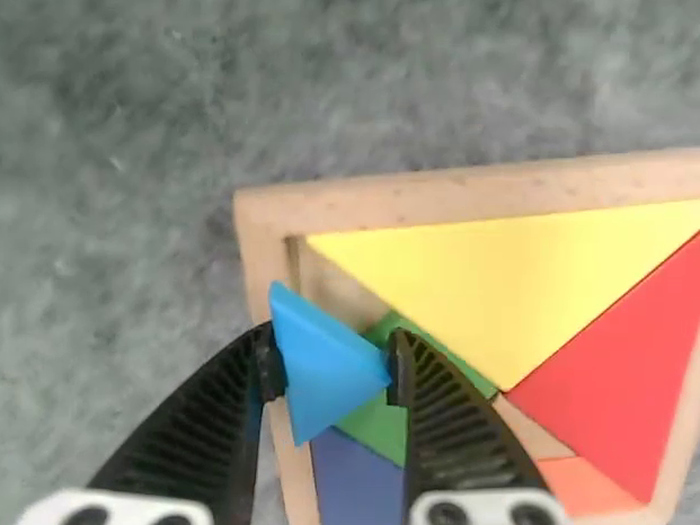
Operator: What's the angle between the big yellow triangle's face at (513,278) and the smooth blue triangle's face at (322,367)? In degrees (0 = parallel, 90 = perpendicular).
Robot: 6°
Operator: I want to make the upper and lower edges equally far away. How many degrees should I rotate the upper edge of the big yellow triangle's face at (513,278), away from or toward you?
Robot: Turn it away from me by 28°
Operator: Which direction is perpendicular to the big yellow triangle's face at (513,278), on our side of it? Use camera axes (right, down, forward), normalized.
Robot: x=0.05, y=0.42, z=-0.91
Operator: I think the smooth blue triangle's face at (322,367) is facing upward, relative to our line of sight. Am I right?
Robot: No
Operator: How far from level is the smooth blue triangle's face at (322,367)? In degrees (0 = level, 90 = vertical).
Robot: 7°
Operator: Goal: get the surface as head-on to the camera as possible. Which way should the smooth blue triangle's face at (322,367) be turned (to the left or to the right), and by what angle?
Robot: Turn it right by 7°
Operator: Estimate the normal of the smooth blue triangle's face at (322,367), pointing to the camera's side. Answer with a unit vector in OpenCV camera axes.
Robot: x=-0.05, y=0.42, z=-0.91
